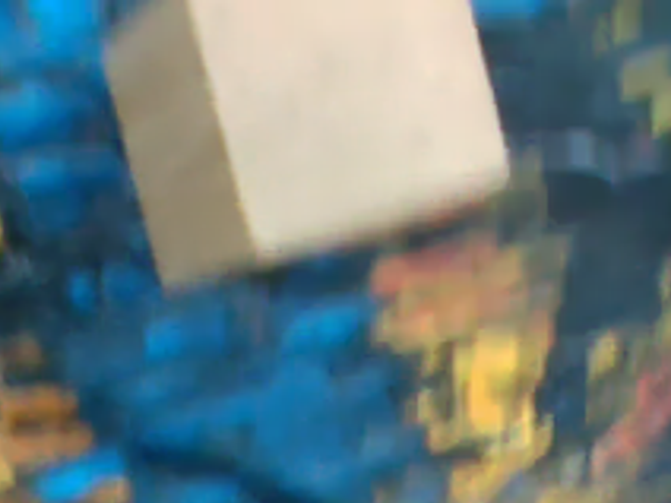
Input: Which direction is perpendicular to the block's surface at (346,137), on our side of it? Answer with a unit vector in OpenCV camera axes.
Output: [0.40, -0.08, -0.92]
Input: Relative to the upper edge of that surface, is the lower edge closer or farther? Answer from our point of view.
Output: closer
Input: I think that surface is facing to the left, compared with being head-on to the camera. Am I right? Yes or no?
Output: no
